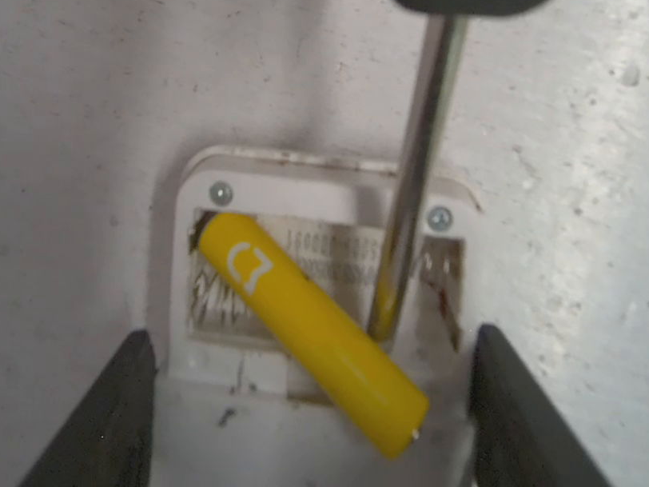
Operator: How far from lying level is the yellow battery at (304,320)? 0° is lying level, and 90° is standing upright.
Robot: 12 degrees.
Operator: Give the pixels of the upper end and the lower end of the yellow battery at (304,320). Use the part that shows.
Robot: (209,219) and (414,437)
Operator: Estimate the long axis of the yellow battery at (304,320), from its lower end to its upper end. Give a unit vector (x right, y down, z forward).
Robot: [-0.75, -0.66, 0.04]
